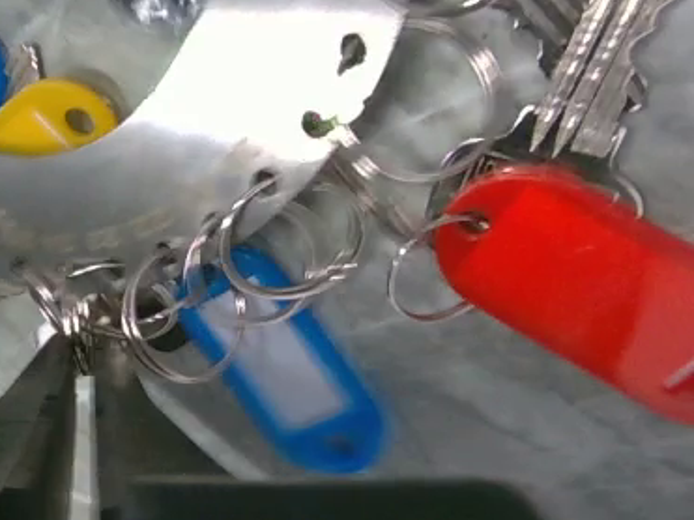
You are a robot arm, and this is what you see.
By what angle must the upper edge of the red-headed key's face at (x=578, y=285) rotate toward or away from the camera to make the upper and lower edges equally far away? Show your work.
Normal (right, down, forward): x=-0.24, y=0.35, z=-0.90
Result: turn it 22 deg away from the camera
